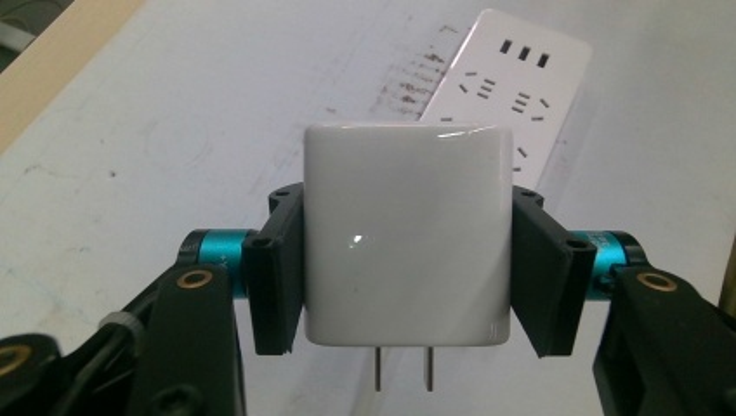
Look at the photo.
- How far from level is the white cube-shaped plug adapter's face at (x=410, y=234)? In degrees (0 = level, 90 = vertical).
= 22 degrees
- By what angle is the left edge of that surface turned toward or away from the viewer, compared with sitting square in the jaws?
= away by 1 degree
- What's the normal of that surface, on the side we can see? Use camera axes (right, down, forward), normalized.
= (-0.02, 0.04, -1.00)
